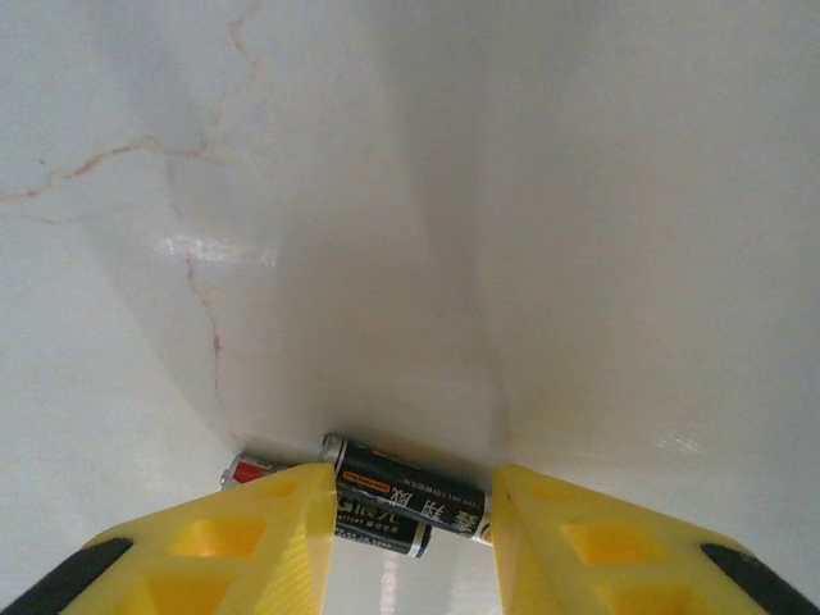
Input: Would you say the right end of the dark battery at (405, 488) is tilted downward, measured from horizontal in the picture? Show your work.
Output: Ends: right (496, 525); left (317, 453)
Result: yes
